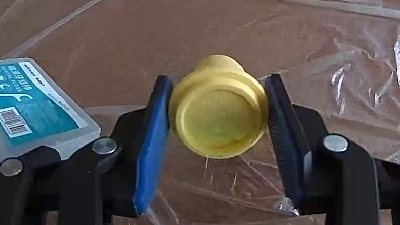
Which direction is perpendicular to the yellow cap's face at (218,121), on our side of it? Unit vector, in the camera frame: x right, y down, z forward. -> (-0.07, 0.45, -0.89)
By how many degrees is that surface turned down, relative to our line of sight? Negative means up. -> 28
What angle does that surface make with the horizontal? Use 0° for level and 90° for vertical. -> 46°
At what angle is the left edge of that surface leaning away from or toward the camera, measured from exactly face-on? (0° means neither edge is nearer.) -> 1° away
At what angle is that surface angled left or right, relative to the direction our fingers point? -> 1° left
